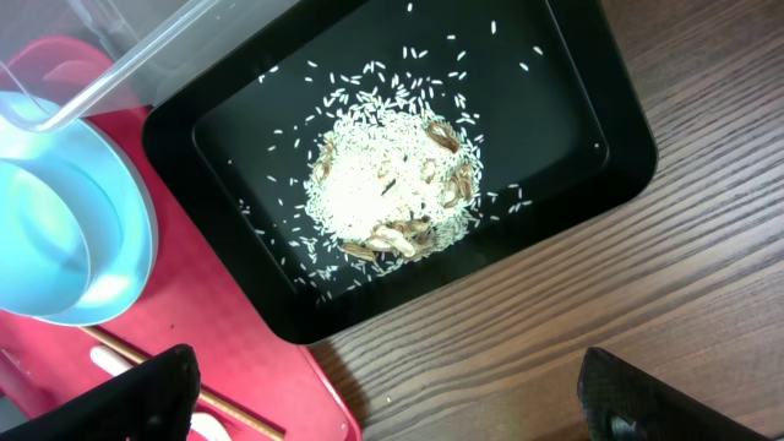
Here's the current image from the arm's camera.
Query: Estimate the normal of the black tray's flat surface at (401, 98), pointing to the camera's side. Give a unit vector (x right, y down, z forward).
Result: x=-0.10, y=0.32, z=-0.94
